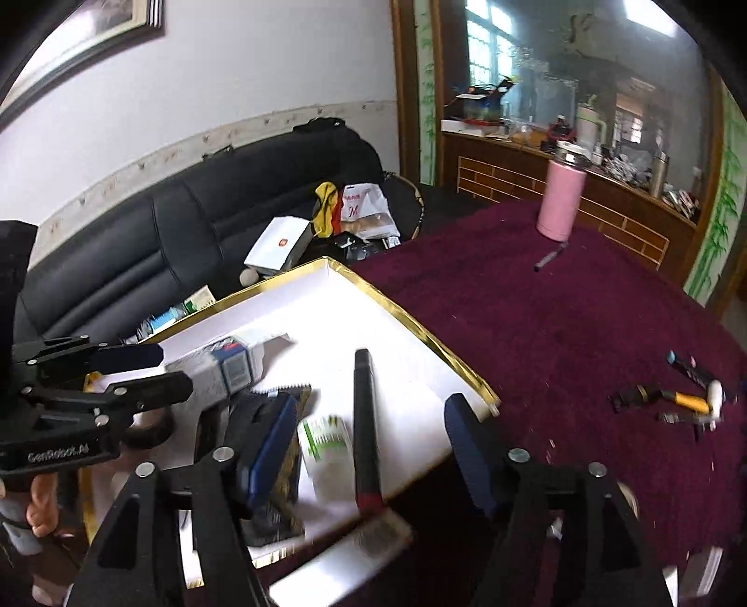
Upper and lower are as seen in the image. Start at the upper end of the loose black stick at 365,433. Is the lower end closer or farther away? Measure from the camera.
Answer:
closer
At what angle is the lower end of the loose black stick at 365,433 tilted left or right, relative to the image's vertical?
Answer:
right by 3 degrees
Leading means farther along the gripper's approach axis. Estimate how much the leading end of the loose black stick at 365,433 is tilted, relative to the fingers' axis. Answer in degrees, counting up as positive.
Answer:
9
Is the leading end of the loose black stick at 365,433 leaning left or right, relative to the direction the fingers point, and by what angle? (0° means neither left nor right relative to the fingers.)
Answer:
left by 3 degrees
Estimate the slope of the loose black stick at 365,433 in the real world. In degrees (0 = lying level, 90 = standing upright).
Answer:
21 degrees
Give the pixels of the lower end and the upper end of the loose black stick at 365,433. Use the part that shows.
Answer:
370,516 and 361,349
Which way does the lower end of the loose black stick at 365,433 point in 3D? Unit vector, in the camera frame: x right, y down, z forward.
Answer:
x=0.06, y=0.35, z=-0.94
